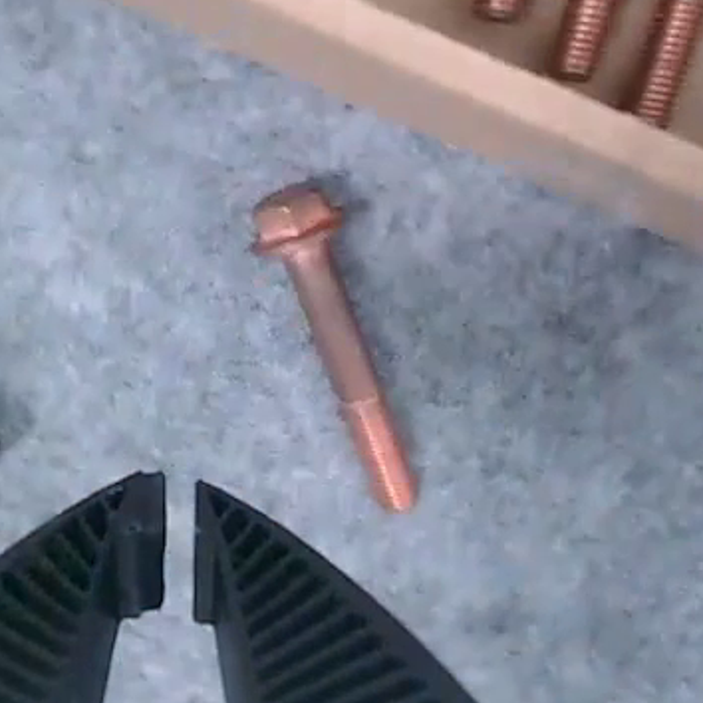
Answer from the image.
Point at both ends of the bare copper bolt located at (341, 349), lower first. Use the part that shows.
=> (404, 511) and (280, 189)
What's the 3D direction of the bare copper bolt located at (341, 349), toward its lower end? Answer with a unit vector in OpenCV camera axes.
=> x=0.32, y=0.85, z=0.41
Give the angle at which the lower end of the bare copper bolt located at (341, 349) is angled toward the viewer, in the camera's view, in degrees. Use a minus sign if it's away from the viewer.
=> -25
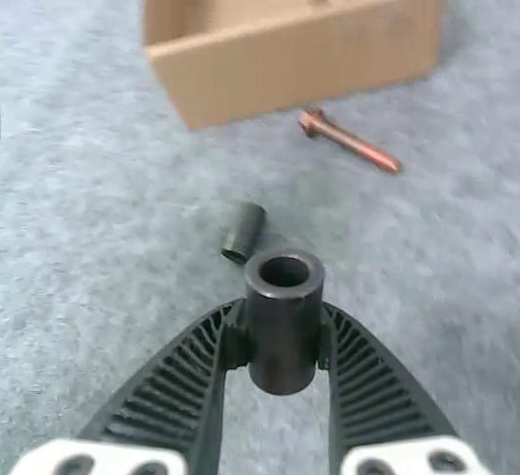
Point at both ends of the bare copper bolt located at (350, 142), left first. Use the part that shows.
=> (301, 114) and (400, 169)
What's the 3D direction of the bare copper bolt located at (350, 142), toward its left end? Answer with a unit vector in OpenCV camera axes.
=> x=-0.74, y=-0.52, z=0.43
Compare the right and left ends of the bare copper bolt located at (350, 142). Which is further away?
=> the left end
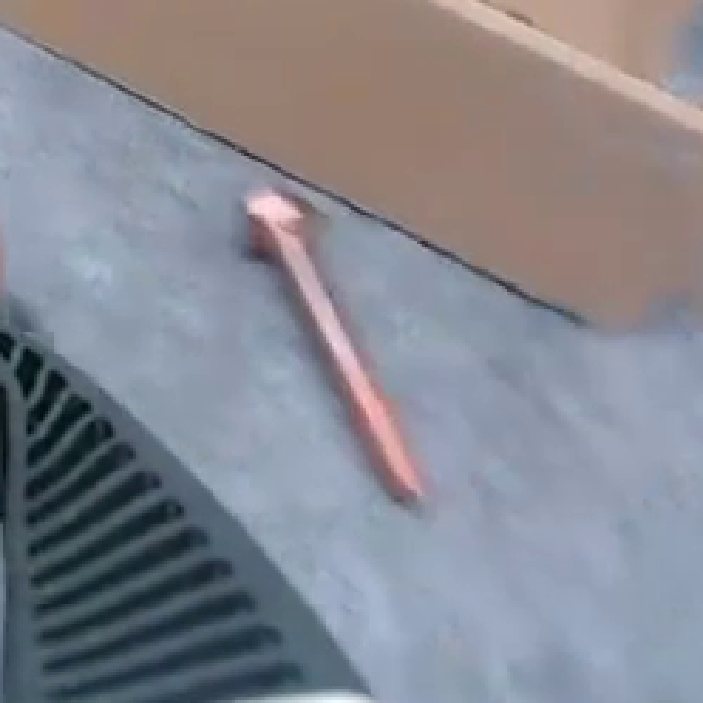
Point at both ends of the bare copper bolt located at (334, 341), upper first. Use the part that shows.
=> (261, 190) and (414, 504)
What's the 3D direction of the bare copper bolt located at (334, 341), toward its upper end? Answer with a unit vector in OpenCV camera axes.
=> x=-0.41, y=-0.89, z=0.19
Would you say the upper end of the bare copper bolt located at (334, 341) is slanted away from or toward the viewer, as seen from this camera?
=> away
